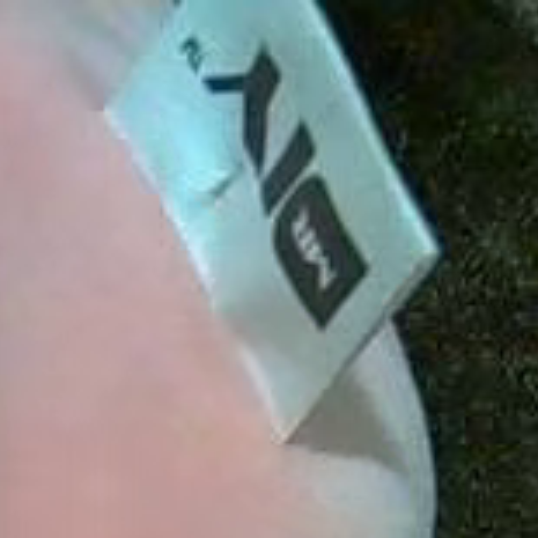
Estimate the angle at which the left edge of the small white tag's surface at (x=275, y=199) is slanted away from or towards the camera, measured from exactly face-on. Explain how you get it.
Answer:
Normal (right, down, forward): (-0.52, -0.13, -0.84)
Result: Away by 32°.
